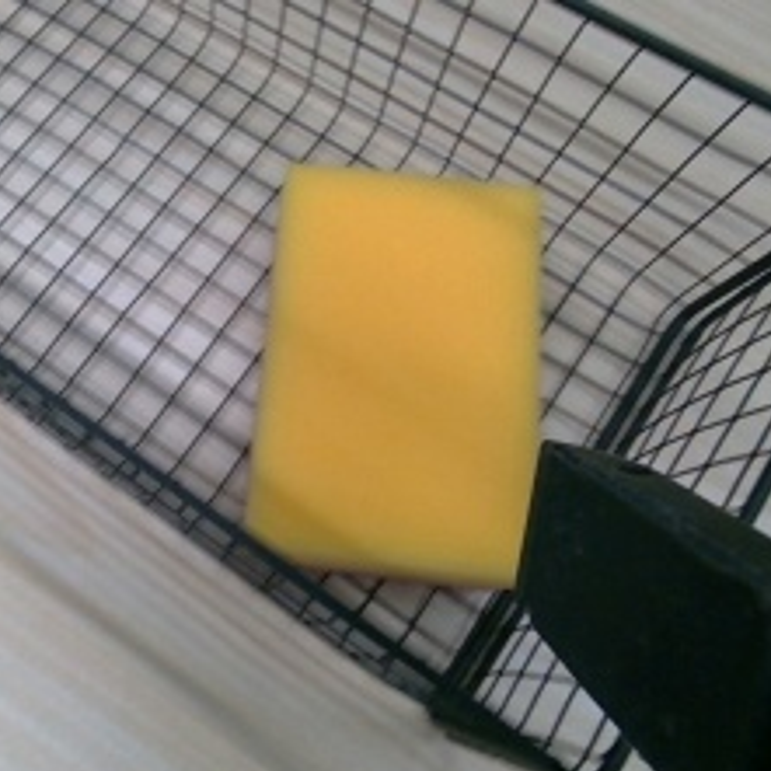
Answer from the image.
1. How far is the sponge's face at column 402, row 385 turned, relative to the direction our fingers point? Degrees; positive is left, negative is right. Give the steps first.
Normal (right, down, forward): (0.24, -0.32, -0.92)
Fingers: (-0.29, -0.27, 0.92)
Result: 3
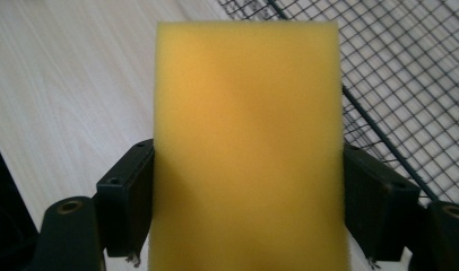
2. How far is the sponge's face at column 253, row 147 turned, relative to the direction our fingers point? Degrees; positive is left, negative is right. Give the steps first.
Normal (right, down, forward): (0.04, -0.08, -1.00)
Fingers: (-0.05, -0.31, 0.95)
Result: 1
